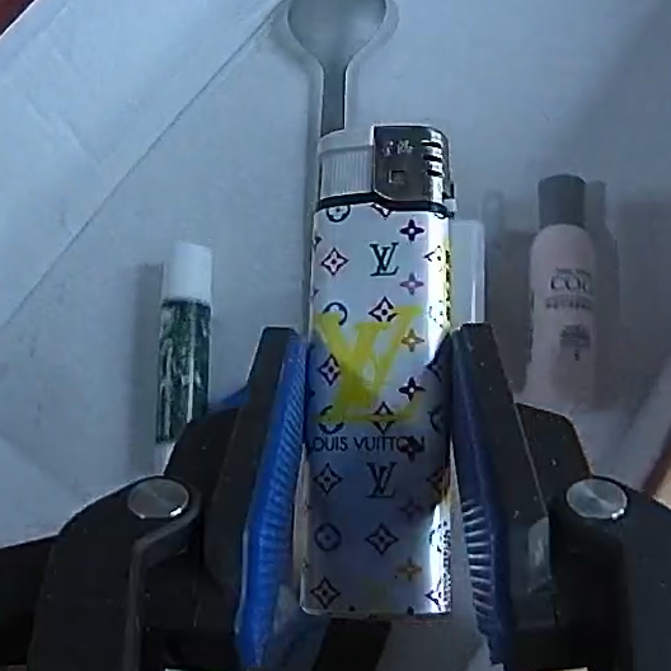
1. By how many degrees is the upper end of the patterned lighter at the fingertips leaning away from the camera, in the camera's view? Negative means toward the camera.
7
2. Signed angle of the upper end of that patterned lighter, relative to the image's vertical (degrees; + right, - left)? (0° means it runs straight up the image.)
-1
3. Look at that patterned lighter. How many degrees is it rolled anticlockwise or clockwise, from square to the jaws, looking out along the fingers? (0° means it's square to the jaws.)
anticlockwise by 2 deg
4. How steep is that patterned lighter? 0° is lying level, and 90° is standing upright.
7 deg
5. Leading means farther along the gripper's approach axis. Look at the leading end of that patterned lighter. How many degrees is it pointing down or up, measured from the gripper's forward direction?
up by 53 deg
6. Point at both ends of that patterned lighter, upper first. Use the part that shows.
[371, 125] and [383, 617]
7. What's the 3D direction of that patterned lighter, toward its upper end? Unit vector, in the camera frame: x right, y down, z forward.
x=-0.01, y=-0.99, z=0.15
